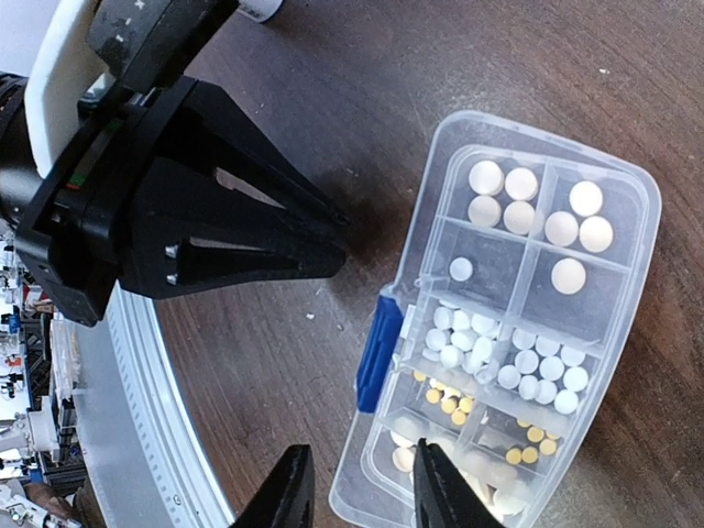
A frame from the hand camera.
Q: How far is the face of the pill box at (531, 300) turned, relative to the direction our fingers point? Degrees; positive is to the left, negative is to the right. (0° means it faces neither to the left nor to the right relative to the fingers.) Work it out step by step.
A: Normal (right, down, forward): (-0.56, -0.03, -0.83)
Fingers: (0.02, -0.41, 0.91)
Result: 36
